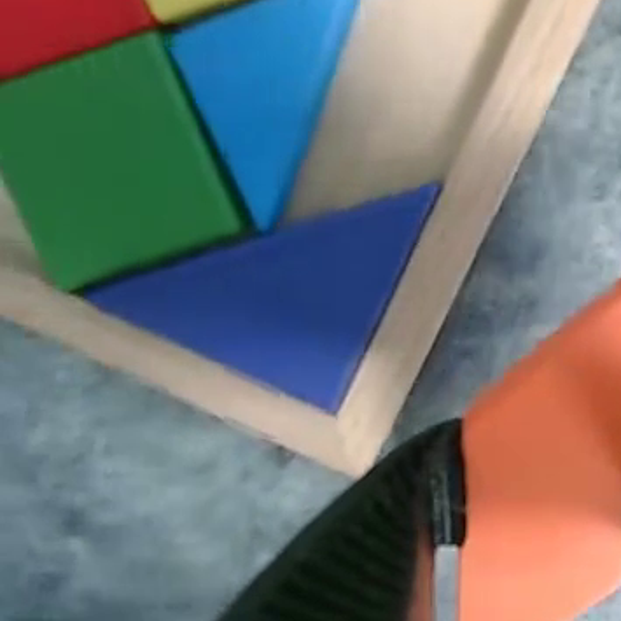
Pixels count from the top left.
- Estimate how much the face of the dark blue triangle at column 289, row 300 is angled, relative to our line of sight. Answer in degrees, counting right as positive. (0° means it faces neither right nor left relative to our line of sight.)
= -19
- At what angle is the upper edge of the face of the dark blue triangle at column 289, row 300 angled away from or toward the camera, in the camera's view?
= toward by 15 degrees
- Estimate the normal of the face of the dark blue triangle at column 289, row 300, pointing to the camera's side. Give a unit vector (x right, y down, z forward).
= (-0.30, 0.26, -0.92)
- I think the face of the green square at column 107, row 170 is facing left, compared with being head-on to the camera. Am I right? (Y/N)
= Y
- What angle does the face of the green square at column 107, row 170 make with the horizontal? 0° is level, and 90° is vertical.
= 1 degree
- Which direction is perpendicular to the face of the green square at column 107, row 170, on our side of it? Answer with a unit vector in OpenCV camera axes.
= (-0.32, 0.26, -0.91)
